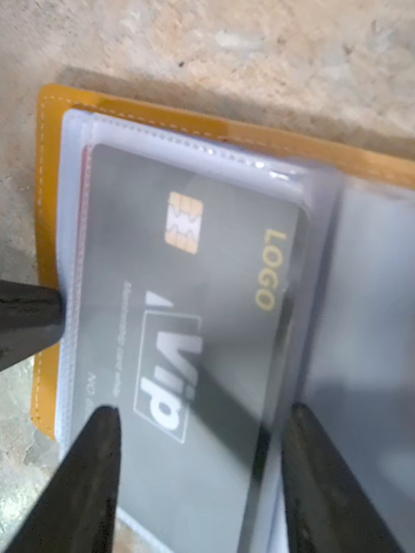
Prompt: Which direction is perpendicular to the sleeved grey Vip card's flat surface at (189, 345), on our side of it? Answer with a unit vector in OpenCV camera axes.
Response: [-0.54, 0.28, -0.79]

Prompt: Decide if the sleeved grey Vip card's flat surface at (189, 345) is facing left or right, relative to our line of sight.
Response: Left.

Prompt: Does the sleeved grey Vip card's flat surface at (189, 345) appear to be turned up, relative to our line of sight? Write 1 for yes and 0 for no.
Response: 0

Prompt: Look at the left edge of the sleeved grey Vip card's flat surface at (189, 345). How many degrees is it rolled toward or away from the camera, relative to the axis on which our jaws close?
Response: Away from the camera by 35 degrees.

